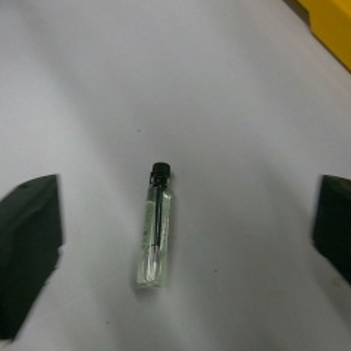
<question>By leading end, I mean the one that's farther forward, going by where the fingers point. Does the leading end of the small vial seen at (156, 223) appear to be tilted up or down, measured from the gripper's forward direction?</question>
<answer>up</answer>
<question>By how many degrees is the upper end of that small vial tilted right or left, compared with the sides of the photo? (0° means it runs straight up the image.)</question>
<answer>right by 6°</answer>
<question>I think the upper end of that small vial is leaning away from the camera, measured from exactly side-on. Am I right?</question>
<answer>yes</answer>
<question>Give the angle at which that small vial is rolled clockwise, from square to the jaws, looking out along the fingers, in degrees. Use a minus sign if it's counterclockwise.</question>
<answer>7</answer>
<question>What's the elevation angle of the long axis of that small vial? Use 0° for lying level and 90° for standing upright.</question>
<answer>5°</answer>
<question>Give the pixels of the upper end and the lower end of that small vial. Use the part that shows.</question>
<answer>(162, 163) and (150, 287)</answer>
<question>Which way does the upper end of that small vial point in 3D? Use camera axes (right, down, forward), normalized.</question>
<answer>(0.07, -0.93, 0.36)</answer>
